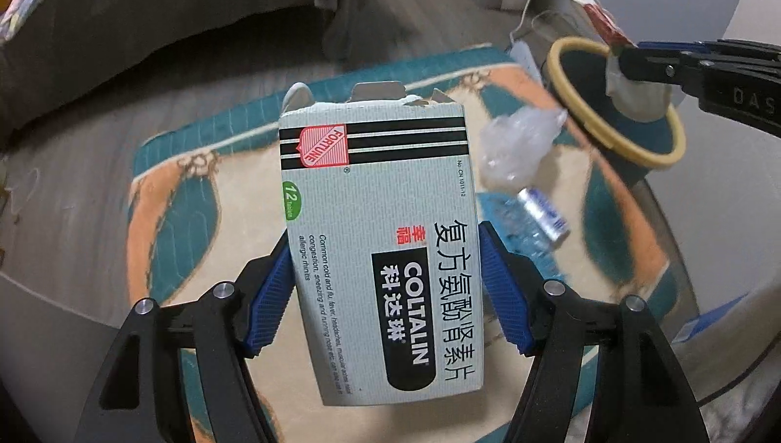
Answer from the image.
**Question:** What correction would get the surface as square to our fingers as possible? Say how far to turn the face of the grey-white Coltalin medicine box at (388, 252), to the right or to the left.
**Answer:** turn it 5 deg left

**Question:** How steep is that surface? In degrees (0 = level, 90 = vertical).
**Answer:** 23 deg

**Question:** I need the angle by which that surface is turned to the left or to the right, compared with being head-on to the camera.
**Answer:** 5 deg right

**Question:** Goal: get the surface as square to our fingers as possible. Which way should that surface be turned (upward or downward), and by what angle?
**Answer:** turn it 28 deg down

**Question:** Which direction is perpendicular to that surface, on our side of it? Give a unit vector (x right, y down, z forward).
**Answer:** (0.10, 0.01, -1.00)

